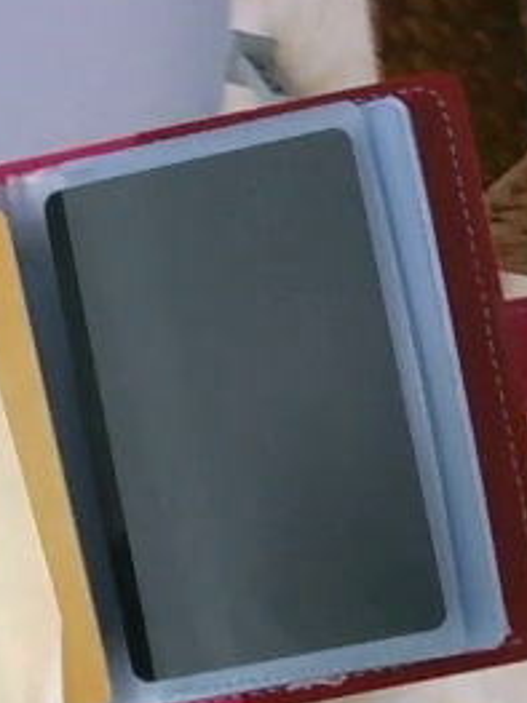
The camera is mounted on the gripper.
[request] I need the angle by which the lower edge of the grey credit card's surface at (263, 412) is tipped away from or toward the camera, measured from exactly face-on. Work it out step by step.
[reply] Normal (right, down, forward): (-0.09, -0.11, -0.99)
Result: toward by 3 deg
